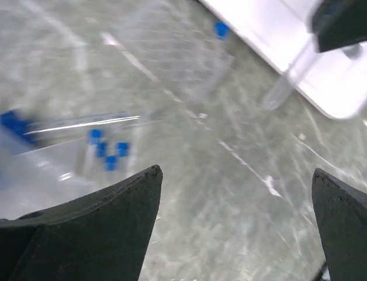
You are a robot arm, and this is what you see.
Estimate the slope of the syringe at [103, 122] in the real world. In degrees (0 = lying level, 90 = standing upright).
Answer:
0°.
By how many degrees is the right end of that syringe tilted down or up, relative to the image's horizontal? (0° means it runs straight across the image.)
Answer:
Up by 7°.
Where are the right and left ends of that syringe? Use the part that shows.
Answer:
[166, 114] and [25, 131]
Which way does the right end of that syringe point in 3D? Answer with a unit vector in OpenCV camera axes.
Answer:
x=0.99, y=-0.14, z=-0.06
